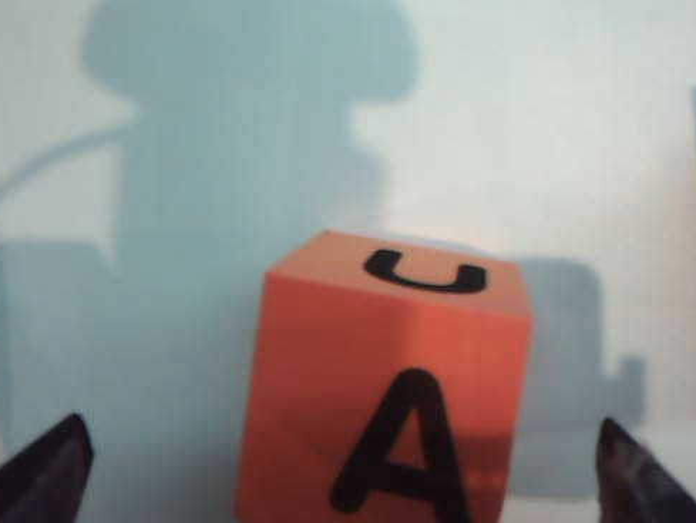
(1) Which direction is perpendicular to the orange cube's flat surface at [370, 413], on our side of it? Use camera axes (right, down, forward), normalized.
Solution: (-0.20, 0.18, -0.96)
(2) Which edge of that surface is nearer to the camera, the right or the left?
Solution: the right edge
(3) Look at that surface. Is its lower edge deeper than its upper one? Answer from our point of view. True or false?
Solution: true
